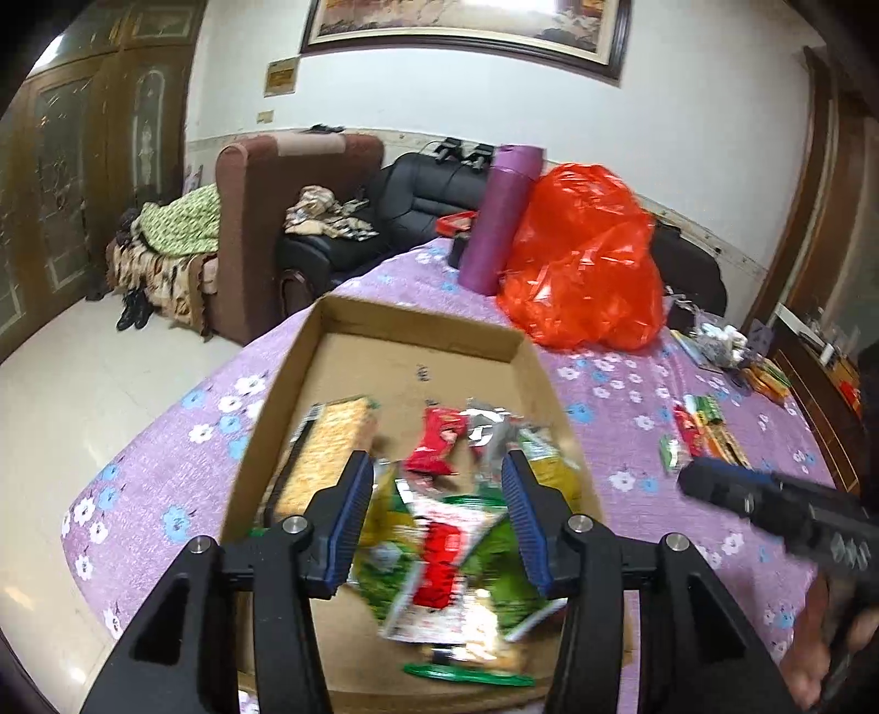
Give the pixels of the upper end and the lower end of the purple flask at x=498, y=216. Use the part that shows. x=523, y=141 and x=473, y=291
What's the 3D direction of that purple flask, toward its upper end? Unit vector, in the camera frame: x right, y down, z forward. (0.28, -0.85, -0.46)
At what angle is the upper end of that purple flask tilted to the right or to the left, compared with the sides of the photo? 19° right
